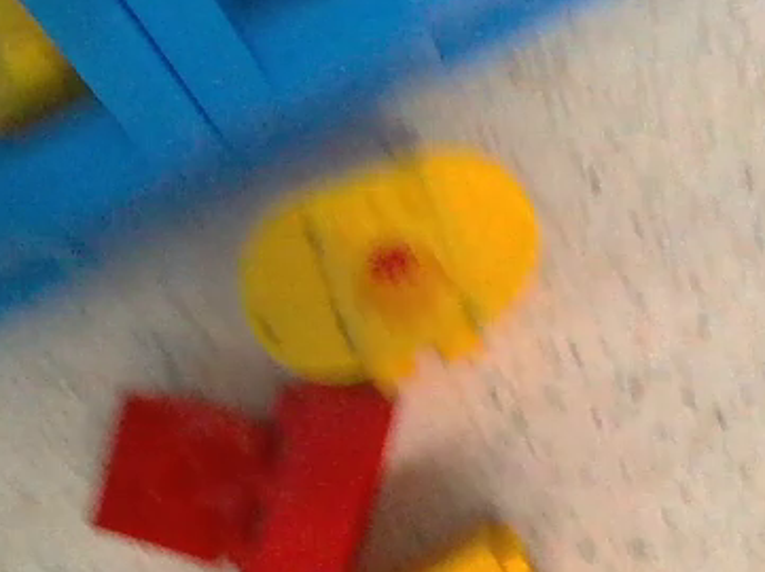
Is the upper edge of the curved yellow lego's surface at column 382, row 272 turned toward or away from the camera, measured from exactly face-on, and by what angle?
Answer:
Away by 5 deg
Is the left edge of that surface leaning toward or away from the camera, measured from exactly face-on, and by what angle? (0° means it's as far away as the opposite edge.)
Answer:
Away by 6 deg
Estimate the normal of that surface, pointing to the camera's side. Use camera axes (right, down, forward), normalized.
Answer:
x=-0.10, y=-0.08, z=-0.99
